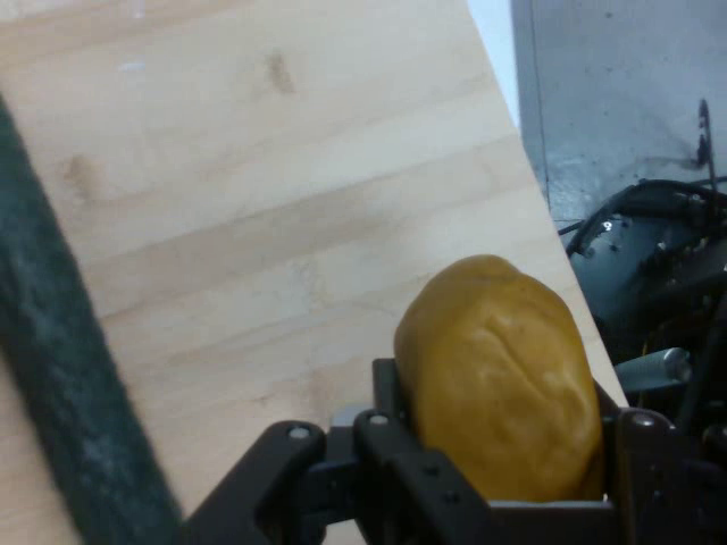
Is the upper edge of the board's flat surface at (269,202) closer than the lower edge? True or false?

false

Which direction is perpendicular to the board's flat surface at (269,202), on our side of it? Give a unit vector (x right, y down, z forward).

[0.06, -0.15, -0.99]

